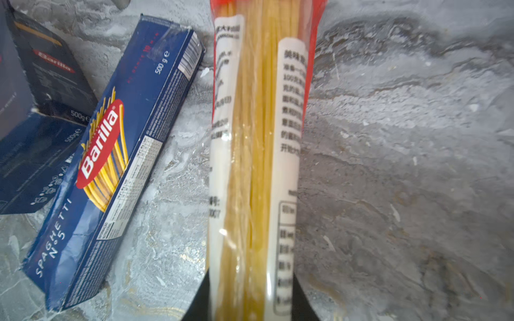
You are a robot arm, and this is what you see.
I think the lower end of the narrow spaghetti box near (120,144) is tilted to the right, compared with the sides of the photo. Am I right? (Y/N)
N
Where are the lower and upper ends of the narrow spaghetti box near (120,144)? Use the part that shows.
(47,311) and (176,17)
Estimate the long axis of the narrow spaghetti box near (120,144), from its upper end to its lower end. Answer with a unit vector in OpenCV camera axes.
x=-0.36, y=0.93, z=-0.10
